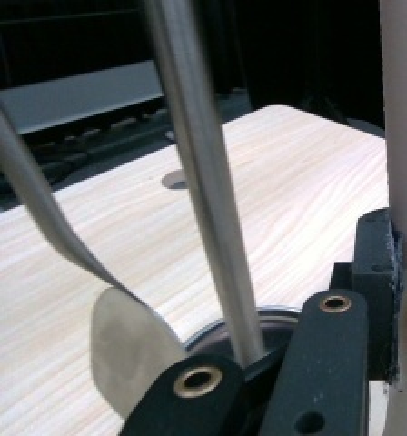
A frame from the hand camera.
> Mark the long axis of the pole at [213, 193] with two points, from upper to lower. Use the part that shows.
[171, 0] and [251, 364]
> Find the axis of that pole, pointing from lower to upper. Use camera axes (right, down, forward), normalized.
x=-0.18, y=-0.79, z=-0.59
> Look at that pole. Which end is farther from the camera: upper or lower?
The lower end
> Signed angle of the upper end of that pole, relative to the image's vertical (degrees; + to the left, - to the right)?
12
